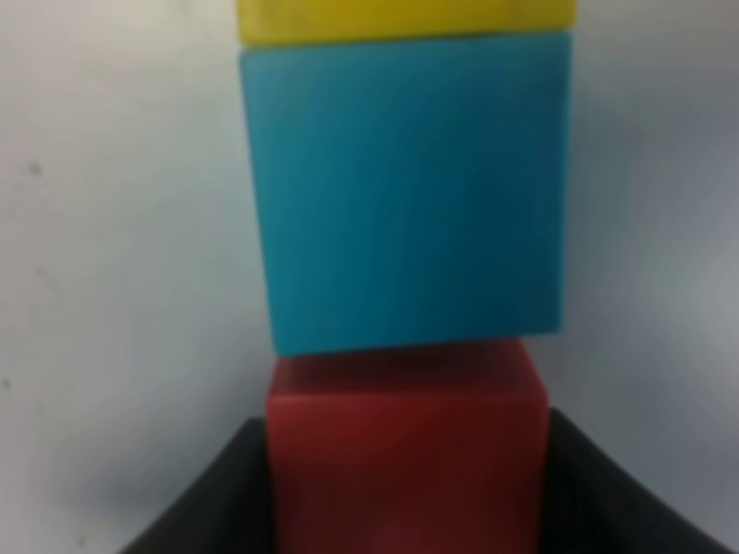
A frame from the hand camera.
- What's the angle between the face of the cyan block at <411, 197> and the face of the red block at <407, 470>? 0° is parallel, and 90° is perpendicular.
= 4°.
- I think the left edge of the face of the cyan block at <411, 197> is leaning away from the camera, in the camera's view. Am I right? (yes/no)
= No.
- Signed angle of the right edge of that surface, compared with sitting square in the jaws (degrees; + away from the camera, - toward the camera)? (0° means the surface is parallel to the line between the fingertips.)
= 5
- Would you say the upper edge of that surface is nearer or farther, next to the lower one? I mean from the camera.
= Nearer.
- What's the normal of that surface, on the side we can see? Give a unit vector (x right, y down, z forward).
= (0.09, 0.25, -0.96)
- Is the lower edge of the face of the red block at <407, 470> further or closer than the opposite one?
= Further.
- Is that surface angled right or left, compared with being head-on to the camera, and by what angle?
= Right by 4°.
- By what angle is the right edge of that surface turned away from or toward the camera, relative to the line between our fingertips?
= 0°.
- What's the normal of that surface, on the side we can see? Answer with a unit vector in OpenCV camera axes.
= (0.01, 0.25, -0.97)
